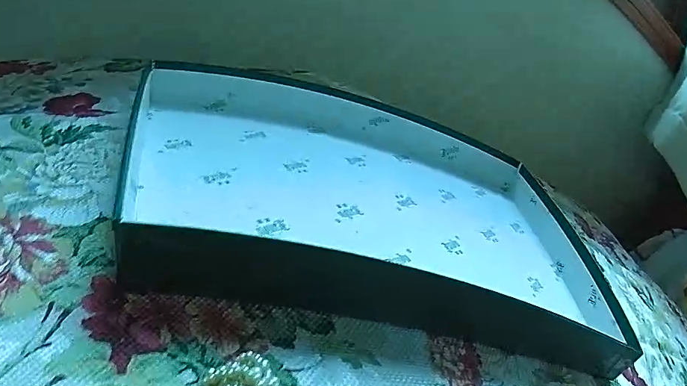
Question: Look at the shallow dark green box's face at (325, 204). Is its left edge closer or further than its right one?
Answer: Closer

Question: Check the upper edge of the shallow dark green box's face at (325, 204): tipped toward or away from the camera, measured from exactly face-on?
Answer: Away from the camera

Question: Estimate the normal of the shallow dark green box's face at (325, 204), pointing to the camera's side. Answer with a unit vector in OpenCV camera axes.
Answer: [0.35, -0.81, -0.47]

